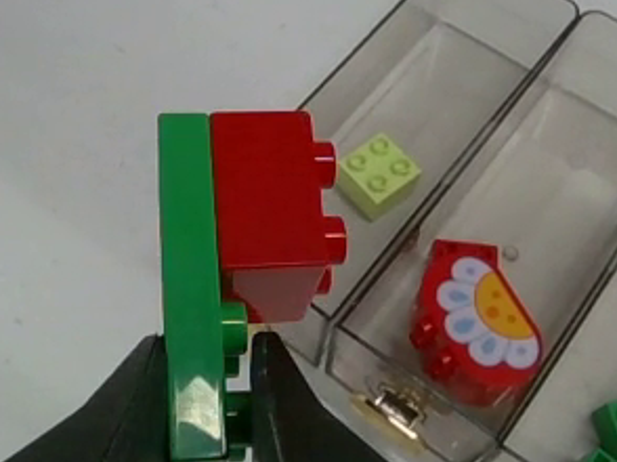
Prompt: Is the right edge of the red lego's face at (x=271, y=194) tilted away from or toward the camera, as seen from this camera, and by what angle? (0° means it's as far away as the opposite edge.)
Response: Away from the camera by 8°

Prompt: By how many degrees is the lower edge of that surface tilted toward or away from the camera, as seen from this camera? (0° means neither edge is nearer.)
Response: Toward the camera by 28°

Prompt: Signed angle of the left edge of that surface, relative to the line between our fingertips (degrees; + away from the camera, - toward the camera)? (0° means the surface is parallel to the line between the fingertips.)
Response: -6

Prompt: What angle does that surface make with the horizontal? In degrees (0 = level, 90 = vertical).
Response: 7°

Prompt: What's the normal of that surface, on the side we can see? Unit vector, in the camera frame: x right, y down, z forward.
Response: [0.16, -0.43, -0.89]

